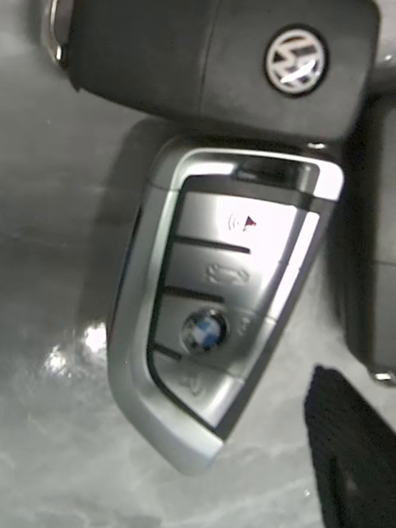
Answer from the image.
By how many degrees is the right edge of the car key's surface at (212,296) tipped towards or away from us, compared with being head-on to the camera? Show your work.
Normal (right, down, forward): x=0.11, y=0.35, z=-0.93
Result: 8° away.
